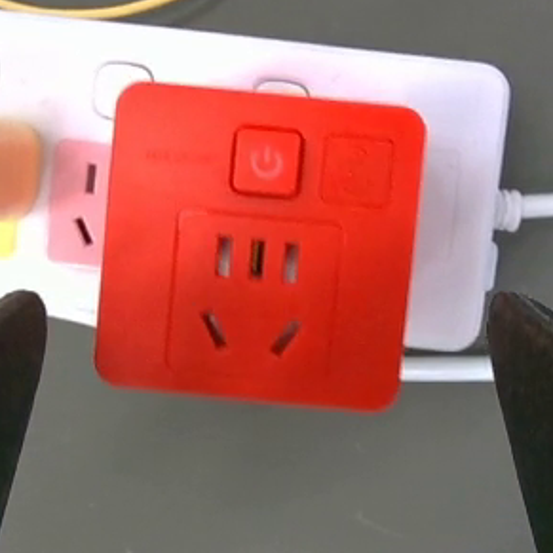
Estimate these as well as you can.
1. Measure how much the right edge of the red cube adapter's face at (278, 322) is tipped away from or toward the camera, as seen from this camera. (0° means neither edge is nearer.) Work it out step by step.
Normal (right, down, forward): (-0.01, 0.10, -1.00)
Result: 0 deg
